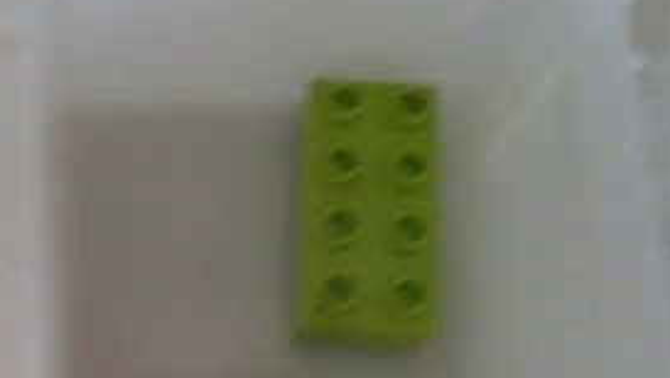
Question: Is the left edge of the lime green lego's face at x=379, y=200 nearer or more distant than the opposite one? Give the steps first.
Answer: Normal (right, down, forward): (0.20, -0.39, -0.90)
Result: Nearer

